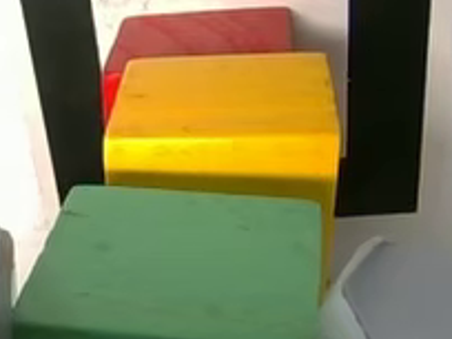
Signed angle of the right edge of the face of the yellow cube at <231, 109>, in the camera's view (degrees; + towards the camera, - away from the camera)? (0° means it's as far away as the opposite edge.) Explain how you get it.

Normal (right, down, forward): x=-0.01, y=-0.89, z=-0.46
Result: 2

